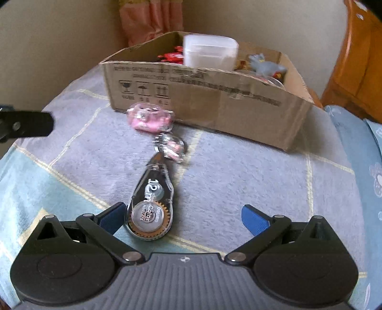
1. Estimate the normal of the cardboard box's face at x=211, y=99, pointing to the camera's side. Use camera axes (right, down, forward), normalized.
(-0.30, 0.71, -0.64)
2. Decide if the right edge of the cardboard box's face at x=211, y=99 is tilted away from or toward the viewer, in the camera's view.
toward
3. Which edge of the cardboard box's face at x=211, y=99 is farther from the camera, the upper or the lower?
lower
